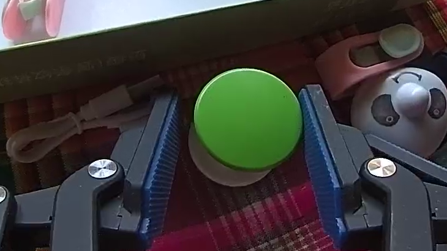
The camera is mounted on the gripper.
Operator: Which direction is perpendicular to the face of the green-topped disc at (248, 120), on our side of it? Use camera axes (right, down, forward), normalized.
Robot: x=0.07, y=-0.31, z=-0.95
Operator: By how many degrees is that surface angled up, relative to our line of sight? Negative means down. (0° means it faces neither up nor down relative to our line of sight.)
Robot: 19
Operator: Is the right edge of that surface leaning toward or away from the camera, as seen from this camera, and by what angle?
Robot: 8 deg away from the camera
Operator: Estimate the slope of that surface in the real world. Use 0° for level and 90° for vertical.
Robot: 4 deg
